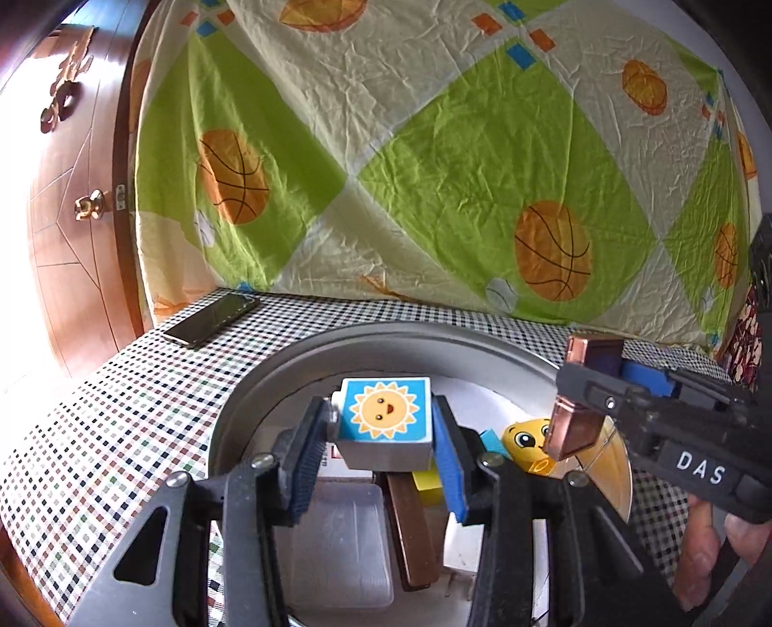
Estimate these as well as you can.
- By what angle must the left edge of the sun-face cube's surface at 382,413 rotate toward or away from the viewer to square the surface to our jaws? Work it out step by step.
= Normal (right, down, forward): x=-0.07, y=-0.73, z=-0.67
Line between the fingertips: x=1.00, y=0.01, z=0.04
Result: turn it toward the viewer by 6 degrees
